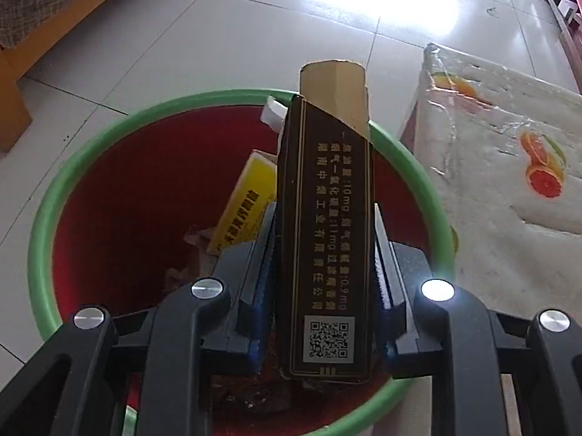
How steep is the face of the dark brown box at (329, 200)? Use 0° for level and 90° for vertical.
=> 20 degrees
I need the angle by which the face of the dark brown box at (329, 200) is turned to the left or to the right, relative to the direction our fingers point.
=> 5 degrees left
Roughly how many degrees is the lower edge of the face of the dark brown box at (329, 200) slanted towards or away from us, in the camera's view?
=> 14 degrees towards
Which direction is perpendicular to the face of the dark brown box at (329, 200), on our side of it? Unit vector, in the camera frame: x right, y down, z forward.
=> (-0.13, -0.21, -0.97)
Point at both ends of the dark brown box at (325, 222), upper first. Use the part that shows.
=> (327, 61) and (323, 382)
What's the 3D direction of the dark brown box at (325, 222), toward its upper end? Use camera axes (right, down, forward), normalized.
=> (0.04, -0.98, 0.20)
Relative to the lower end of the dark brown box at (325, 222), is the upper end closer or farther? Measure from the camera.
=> farther
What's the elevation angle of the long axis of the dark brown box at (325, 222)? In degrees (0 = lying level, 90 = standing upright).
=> 17 degrees
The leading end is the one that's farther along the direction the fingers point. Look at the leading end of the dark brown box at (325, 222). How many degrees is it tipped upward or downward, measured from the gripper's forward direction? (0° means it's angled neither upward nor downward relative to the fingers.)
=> 49 degrees up
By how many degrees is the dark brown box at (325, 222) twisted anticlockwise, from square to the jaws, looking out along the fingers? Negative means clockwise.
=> -1
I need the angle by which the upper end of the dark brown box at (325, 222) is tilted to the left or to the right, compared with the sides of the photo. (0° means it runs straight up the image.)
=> 1 degree right
